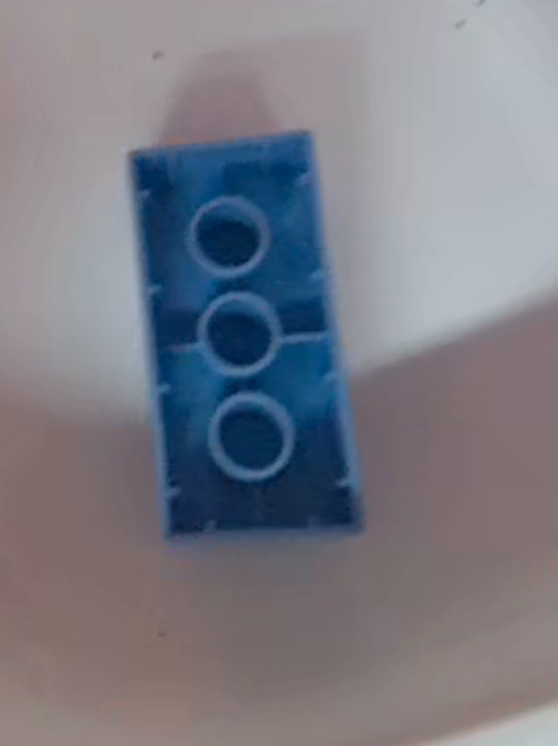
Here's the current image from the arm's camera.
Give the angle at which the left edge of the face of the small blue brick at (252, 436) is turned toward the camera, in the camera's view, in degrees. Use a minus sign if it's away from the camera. 0
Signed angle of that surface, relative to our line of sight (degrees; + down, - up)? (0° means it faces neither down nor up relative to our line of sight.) -9
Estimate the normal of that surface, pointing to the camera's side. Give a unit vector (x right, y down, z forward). [0.02, -0.20, -0.98]
